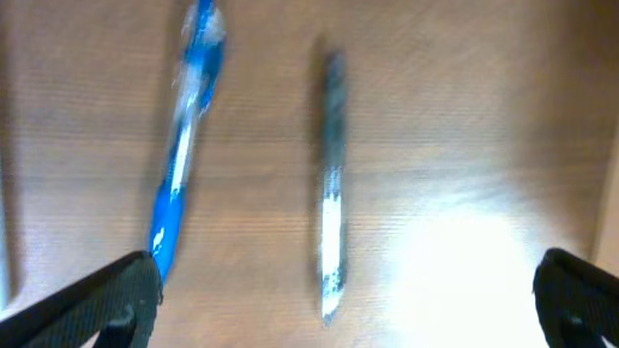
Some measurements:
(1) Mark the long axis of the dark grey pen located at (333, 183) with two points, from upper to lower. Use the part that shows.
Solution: (334, 52) and (332, 325)
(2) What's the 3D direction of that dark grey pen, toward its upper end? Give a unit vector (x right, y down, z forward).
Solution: [-0.01, -0.94, -0.35]
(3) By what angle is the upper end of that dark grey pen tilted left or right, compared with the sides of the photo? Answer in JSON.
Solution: {"direction": "none", "degrees": 0}
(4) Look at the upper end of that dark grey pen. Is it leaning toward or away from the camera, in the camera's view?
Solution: toward
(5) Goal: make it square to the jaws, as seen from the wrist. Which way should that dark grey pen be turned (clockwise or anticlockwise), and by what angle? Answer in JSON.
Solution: {"turn": "anticlockwise", "degrees": 1}
